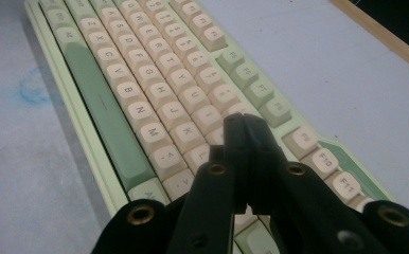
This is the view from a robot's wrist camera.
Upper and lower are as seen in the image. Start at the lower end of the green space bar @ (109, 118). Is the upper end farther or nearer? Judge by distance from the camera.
farther

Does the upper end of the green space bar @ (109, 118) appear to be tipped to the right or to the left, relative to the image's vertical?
to the left

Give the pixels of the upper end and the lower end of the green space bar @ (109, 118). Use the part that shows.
(72, 44) and (141, 183)

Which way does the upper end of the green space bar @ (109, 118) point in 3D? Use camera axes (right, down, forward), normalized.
[-0.51, -0.75, 0.41]

